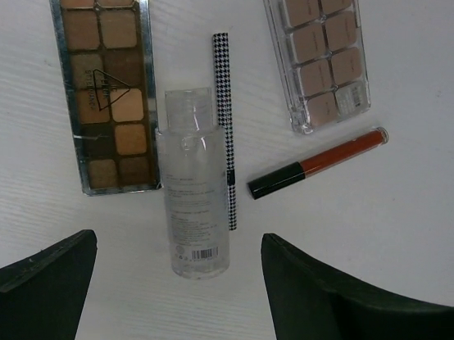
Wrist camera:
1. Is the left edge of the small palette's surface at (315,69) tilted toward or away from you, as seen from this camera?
toward
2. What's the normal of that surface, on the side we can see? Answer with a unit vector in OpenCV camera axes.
[0.27, 0.24, -0.93]
